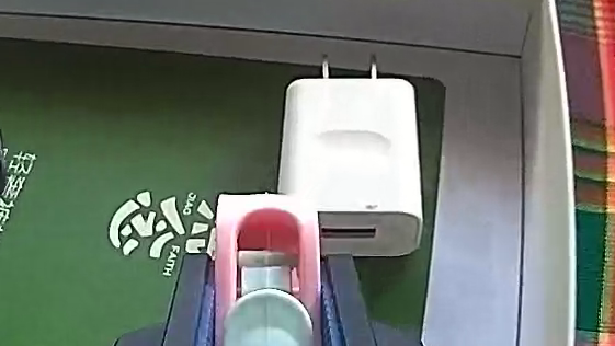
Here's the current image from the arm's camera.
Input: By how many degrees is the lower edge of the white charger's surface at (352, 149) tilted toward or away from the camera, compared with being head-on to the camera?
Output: 36 degrees toward
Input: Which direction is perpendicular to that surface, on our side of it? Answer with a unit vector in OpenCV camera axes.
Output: x=-0.02, y=-0.56, z=-0.83
